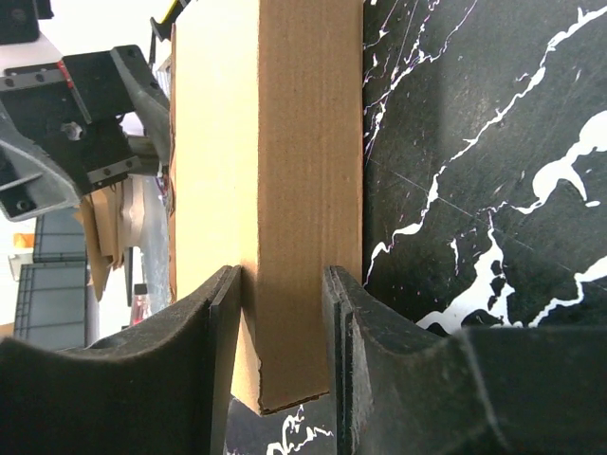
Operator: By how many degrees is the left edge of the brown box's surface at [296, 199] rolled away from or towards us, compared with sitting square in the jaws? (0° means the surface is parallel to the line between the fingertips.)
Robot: 30 degrees towards us
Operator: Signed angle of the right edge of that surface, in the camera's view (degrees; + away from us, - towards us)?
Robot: 31
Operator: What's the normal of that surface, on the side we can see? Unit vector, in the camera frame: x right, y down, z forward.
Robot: [0.53, 0.01, -0.85]
